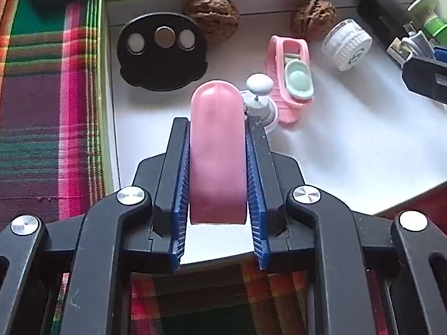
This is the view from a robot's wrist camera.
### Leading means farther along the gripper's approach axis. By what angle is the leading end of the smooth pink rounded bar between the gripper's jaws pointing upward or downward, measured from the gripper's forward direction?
43 degrees up

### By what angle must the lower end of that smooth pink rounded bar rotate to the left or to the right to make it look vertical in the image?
turn it 2 degrees left

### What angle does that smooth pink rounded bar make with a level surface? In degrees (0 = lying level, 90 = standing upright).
11 degrees

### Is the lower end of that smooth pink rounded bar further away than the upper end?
no

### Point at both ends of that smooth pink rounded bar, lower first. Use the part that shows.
x=220, y=224 and x=215, y=81

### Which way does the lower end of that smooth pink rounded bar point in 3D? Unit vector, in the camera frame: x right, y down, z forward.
[0.04, 0.98, -0.18]

